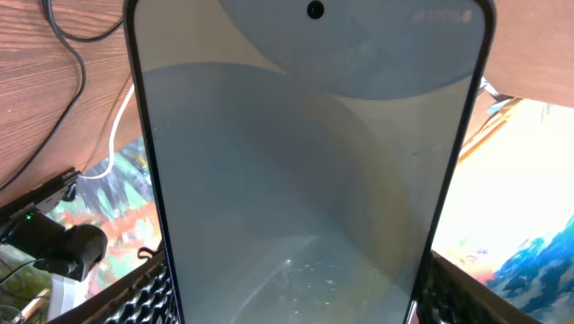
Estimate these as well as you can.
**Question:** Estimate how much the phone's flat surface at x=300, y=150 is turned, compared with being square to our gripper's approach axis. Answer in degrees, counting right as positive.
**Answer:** -1

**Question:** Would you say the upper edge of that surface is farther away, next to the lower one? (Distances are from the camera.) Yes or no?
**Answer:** No.

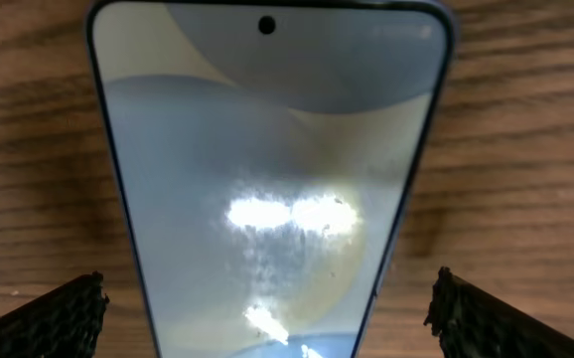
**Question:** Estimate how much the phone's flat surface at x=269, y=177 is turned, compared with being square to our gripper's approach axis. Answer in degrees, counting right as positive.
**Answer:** -2

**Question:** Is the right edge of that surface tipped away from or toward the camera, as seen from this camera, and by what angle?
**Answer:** 0 degrees.

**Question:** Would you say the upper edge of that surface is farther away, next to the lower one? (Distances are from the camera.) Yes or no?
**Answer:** No.

